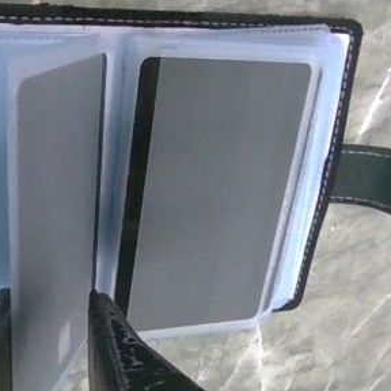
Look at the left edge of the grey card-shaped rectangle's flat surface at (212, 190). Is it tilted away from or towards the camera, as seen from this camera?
towards the camera

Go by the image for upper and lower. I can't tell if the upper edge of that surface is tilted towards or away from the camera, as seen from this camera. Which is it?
towards the camera

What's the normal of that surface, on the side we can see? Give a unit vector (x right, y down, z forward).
[0.46, 0.35, -0.82]

